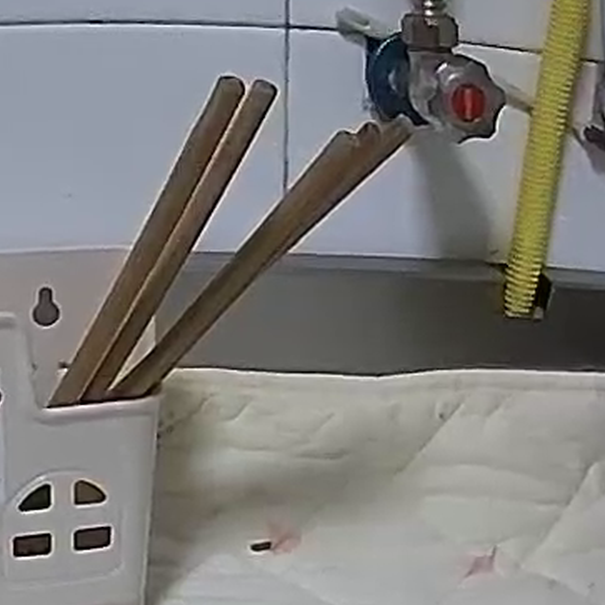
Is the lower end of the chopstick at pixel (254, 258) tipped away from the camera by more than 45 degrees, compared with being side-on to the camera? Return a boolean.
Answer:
false
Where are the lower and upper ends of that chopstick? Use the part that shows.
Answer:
(115, 405) and (391, 112)
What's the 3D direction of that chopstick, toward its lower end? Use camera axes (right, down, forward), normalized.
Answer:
x=-0.65, y=0.62, z=0.44
